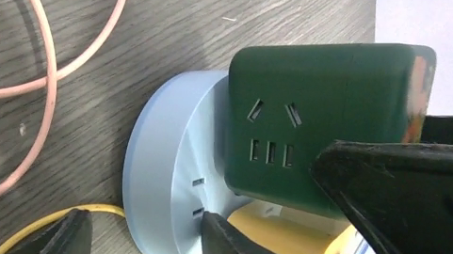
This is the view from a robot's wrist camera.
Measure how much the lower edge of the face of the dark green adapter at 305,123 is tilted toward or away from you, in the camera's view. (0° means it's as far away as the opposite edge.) Away by 6 degrees
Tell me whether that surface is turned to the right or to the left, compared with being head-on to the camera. Left
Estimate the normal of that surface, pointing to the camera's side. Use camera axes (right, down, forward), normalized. [-0.52, 0.11, -0.85]
